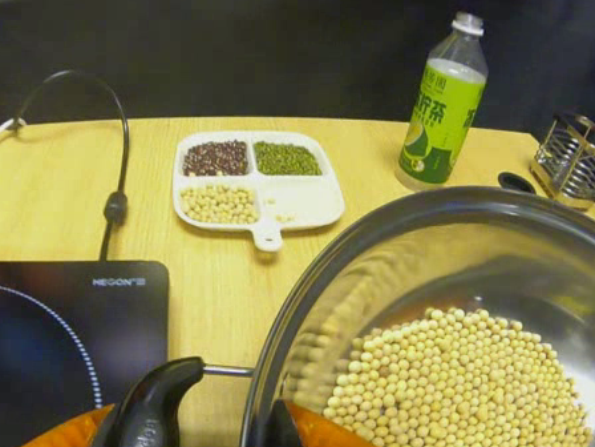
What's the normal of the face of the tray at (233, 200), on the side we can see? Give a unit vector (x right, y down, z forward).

x=0.13, y=-0.69, z=-0.71

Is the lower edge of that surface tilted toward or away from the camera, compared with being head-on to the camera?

Toward the camera

